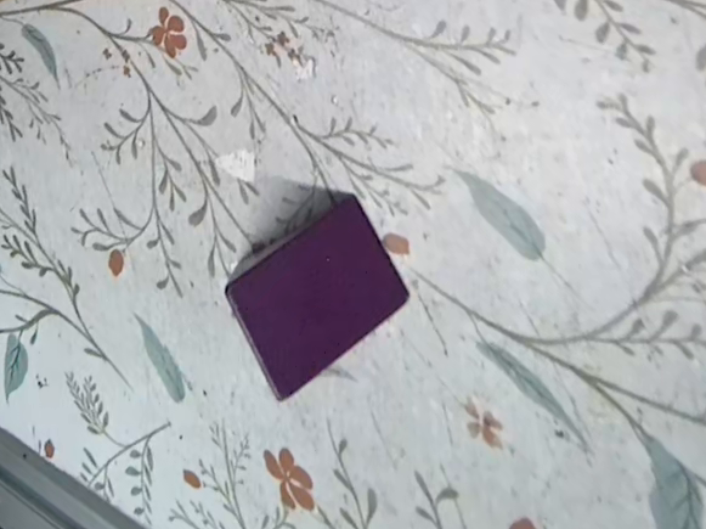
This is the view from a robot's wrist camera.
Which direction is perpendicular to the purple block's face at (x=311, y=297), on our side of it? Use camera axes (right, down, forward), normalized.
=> x=0.10, y=0.11, z=-0.99
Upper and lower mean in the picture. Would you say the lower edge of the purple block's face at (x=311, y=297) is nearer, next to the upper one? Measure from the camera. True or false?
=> False.
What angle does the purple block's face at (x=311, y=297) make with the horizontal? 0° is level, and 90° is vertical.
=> 47°.
